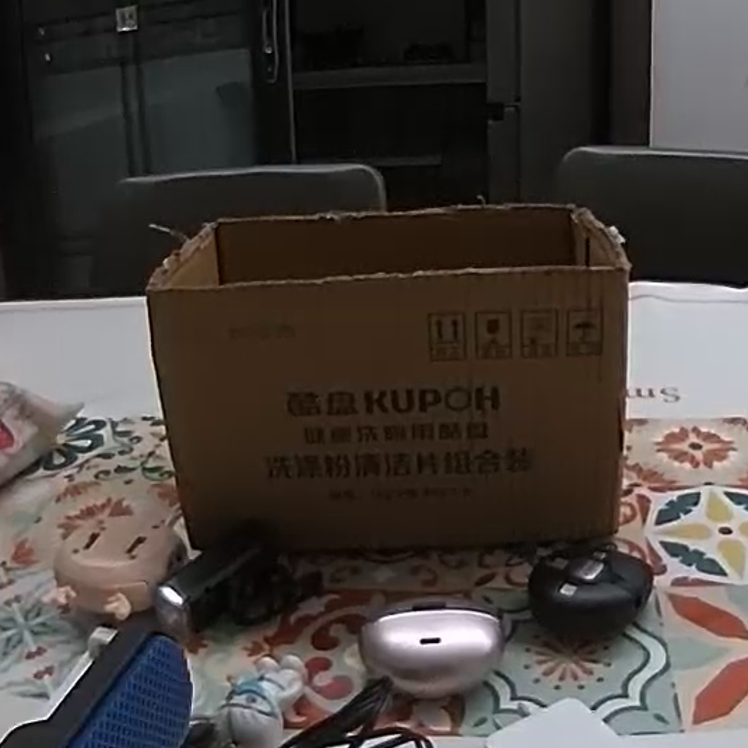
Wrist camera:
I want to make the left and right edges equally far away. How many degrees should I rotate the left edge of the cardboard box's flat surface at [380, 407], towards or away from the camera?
Turn it towards the camera by 4 degrees.
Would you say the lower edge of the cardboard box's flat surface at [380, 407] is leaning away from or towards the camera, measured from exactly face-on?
Away from the camera.
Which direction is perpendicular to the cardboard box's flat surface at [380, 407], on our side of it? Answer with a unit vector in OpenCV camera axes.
x=-0.07, y=0.43, z=-0.90
